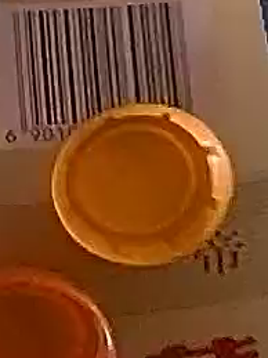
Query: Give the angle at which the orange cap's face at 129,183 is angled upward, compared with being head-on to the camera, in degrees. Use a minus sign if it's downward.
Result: -10
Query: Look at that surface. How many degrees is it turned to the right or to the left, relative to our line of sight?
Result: 14 degrees right
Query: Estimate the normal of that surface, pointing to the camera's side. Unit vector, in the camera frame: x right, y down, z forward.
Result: x=0.24, y=0.17, z=-0.96
